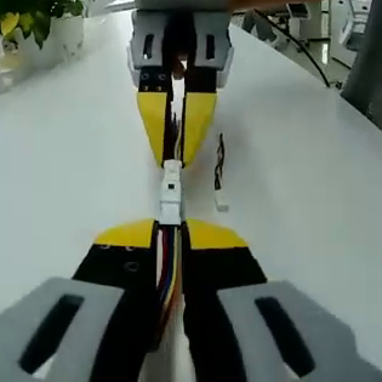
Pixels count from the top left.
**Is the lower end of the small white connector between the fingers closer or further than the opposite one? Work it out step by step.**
Ends: lower (x=170, y=225); upper (x=172, y=160)
Axis, upper to lower (right, down, forward): (0.03, 0.81, -0.59)
Result: Closer.

